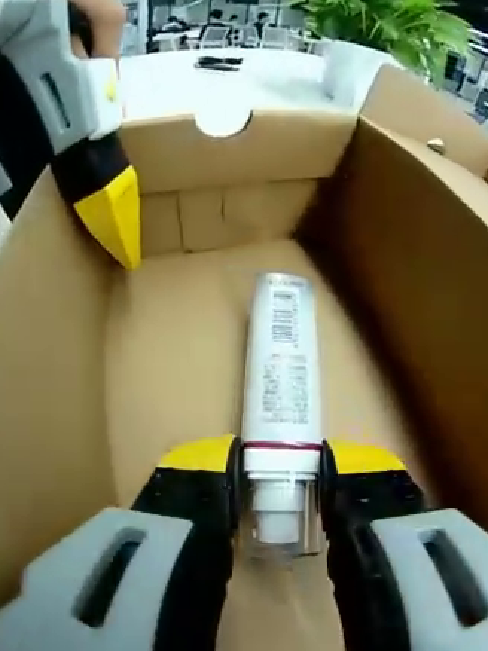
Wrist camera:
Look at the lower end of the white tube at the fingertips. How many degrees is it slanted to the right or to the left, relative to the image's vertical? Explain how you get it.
Ends: lower (281, 553); upper (280, 274)
Result: 0°.

